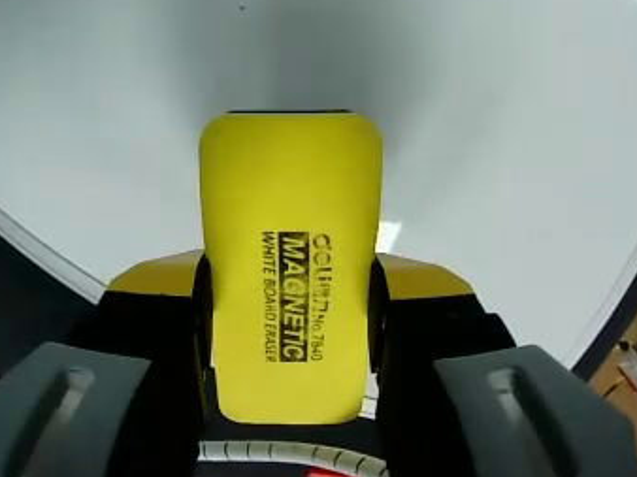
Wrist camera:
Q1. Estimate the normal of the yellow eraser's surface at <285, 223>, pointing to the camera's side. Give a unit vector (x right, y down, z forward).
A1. (0.08, 0.22, -0.97)

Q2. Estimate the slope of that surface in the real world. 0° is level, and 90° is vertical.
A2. 12°

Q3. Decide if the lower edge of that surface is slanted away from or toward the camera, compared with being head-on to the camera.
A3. away

